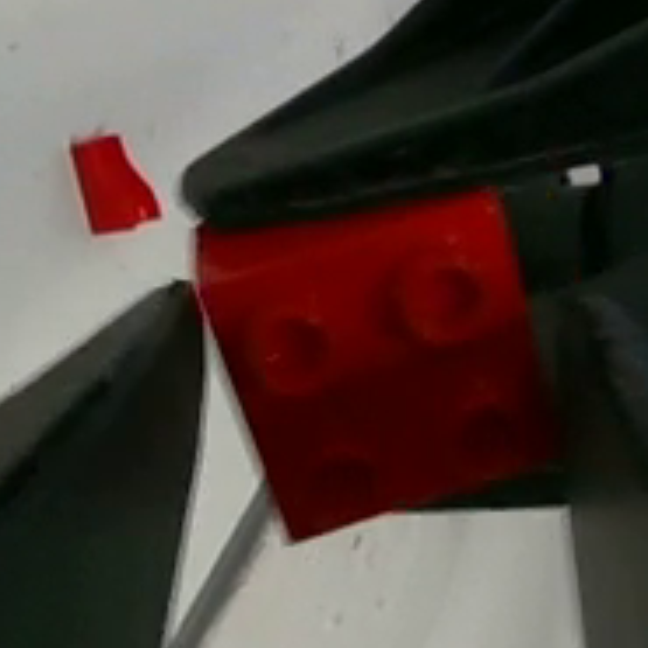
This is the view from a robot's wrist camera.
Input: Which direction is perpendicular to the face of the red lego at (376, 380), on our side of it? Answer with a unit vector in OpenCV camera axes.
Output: [0.11, 0.36, -0.93]
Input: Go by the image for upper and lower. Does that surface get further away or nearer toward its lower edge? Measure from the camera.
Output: further away
